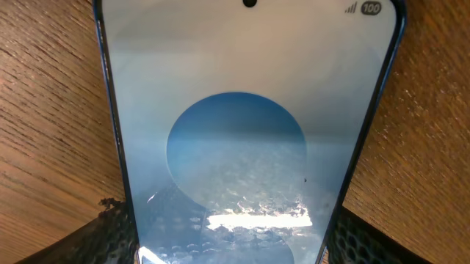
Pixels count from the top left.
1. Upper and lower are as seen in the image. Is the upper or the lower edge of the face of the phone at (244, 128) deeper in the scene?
The lower edge
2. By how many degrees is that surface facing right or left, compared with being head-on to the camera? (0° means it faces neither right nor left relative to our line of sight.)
Right by 2°
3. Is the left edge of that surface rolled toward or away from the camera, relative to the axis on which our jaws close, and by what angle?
0°
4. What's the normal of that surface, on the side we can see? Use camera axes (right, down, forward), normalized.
x=-0.01, y=0.41, z=-0.91
